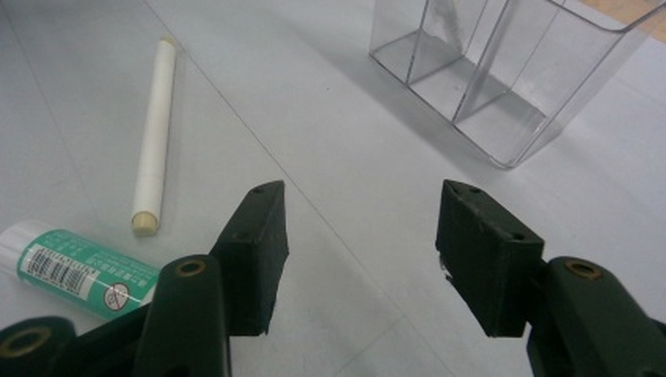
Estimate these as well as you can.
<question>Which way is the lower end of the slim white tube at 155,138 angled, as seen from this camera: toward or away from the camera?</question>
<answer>toward the camera</answer>
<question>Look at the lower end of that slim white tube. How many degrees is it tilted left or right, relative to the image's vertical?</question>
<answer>6 degrees left</answer>
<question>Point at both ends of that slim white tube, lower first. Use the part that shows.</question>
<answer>144,235 and 166,37</answer>
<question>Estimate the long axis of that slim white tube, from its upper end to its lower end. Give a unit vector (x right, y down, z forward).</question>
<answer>x=0.20, y=0.82, z=-0.53</answer>
